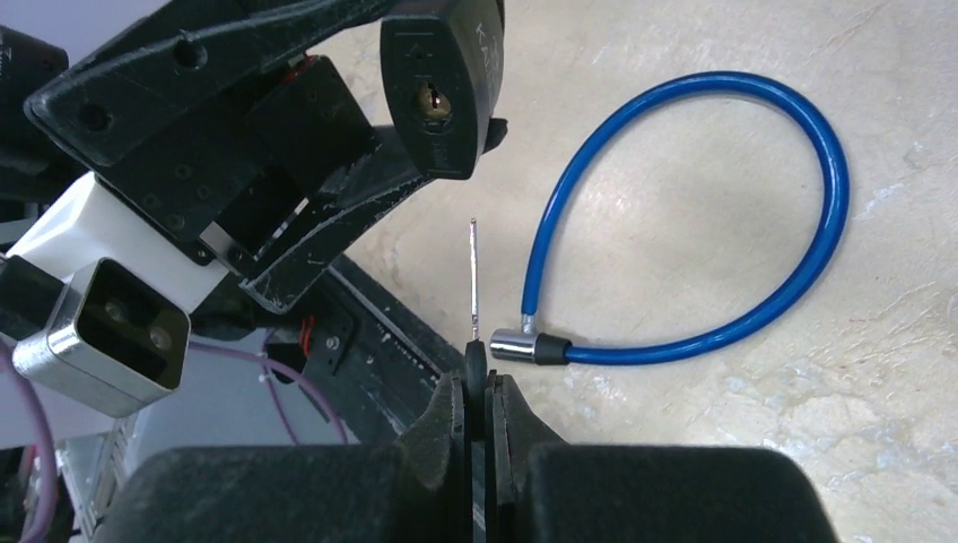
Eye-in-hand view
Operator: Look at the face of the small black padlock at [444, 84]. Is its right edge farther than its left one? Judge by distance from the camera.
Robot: no
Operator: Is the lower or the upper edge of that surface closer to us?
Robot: the upper edge
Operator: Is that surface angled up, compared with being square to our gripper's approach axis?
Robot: no
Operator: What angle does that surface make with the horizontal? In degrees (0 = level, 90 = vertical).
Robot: 55 deg
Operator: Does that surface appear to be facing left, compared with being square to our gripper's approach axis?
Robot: yes
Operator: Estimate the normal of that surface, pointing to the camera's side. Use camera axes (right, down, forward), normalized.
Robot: [-0.21, 0.75, -0.62]
